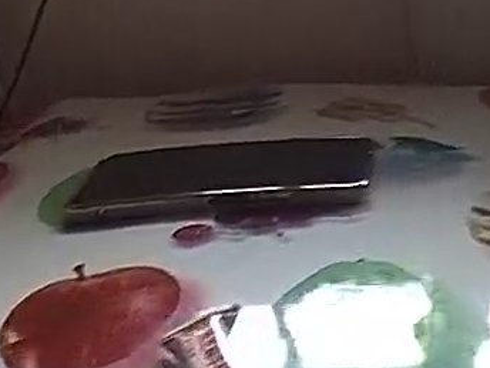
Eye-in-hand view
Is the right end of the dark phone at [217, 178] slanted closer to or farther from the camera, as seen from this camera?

Closer

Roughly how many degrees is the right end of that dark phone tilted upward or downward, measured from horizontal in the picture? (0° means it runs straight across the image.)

6 deg up

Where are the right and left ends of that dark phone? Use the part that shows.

[373, 166] and [62, 200]

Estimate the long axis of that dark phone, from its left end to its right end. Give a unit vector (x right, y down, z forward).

x=0.99, y=-0.06, z=-0.13

